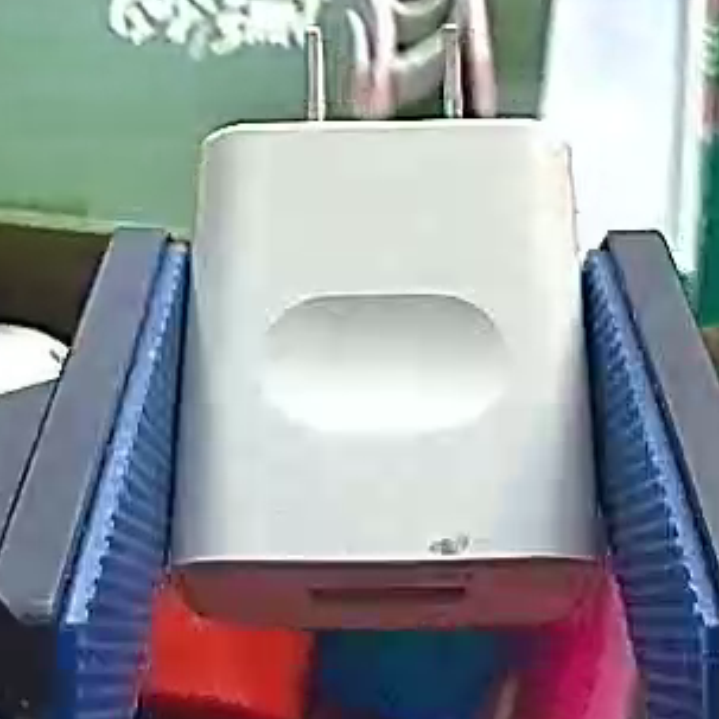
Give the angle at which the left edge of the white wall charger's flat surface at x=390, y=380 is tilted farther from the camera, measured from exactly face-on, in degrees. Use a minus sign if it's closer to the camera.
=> 2
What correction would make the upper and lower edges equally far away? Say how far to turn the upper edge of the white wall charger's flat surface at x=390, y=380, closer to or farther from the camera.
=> turn it closer to the camera by 18°
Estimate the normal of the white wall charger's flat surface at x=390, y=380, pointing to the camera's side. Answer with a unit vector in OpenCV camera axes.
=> (-0.05, -0.33, -0.94)
